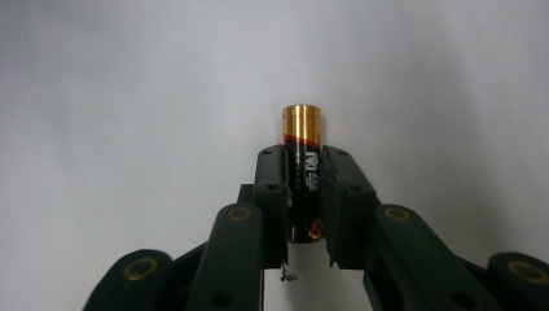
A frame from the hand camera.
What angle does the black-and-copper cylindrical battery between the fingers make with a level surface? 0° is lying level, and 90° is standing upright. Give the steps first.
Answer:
Ends: upper (303, 105); lower (303, 241)
Axis, lower to upper (right, down, forward): x=0.00, y=-1.00, z=0.04
Up: x=-0.06, y=-0.09, z=-0.99
Result: 3 deg
